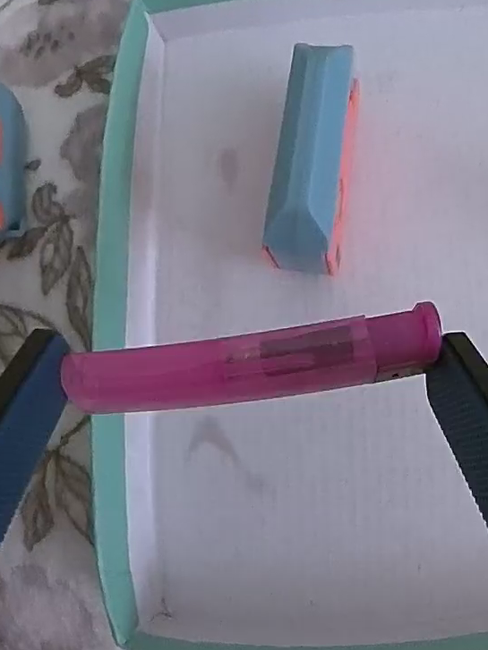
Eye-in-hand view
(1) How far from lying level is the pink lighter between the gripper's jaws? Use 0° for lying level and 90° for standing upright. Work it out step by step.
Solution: Ends: left (62, 388); right (442, 331)
Axis, right to left (right, down, forward): (-0.98, 0.16, 0.13)
Up: (-0.19, -0.12, -0.97)
Result: 3°
